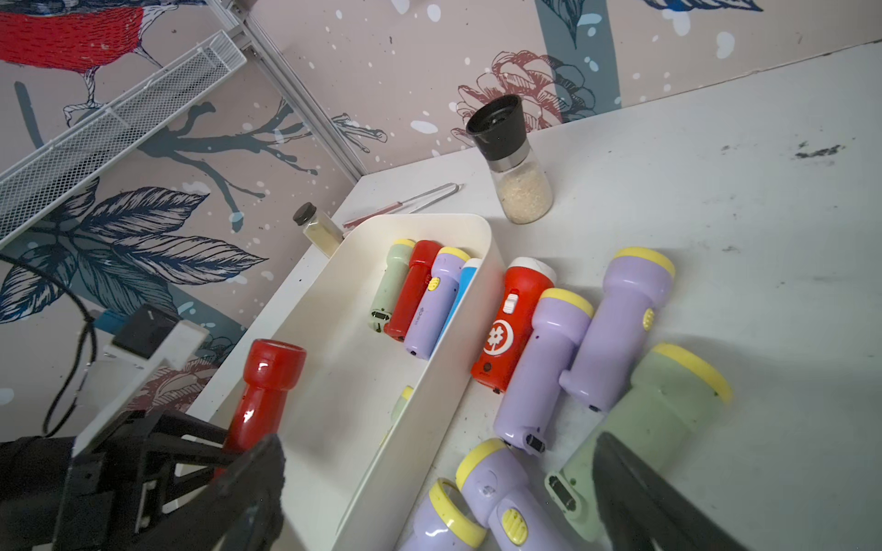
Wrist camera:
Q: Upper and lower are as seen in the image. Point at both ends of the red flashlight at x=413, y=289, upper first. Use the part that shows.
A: x=431, y=240 and x=395, y=338
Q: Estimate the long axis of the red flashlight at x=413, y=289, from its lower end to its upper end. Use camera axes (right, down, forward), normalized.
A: (0.30, -0.84, 0.44)
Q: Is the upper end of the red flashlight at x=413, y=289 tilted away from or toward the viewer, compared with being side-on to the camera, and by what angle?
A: away from the viewer by 23 degrees
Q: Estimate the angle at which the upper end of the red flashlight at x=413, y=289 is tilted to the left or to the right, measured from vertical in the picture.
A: to the right by 20 degrees
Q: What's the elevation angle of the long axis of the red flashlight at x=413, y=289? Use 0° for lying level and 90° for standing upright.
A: 5 degrees
